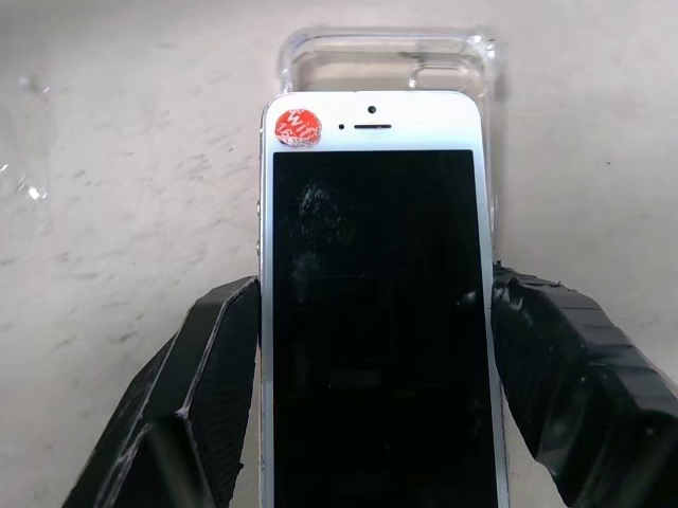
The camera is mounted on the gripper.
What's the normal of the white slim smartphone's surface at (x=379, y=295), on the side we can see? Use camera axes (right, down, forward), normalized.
(0.01, -0.20, -0.98)

